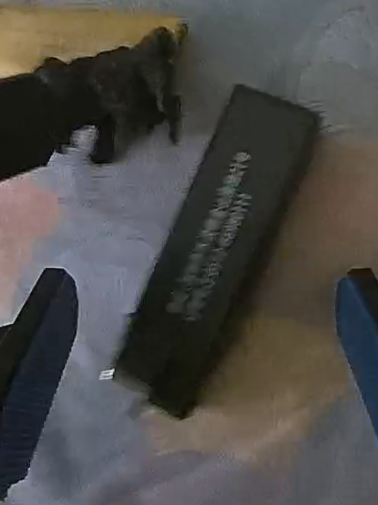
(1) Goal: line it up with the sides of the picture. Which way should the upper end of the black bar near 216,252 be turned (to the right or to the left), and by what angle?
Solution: turn it 25 degrees left
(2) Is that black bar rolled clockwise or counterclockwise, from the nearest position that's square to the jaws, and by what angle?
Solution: 26 degrees CW
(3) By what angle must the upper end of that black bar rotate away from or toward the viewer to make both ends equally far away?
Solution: turn it 5 degrees away from the viewer
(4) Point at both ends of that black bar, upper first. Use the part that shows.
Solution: 285,98 and 143,404
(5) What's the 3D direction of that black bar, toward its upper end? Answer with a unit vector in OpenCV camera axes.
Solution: (0.42, -0.90, -0.09)
